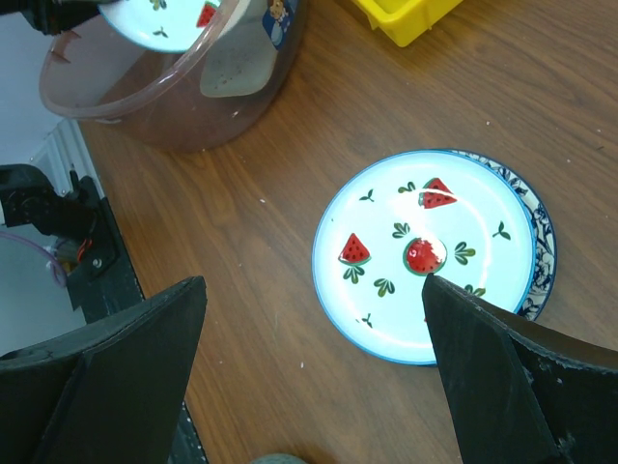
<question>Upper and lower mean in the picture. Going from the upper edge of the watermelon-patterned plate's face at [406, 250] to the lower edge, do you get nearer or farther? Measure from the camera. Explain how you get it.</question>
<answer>Normal (right, down, forward): (-0.44, -0.32, -0.84)
Result: Nearer.</answer>
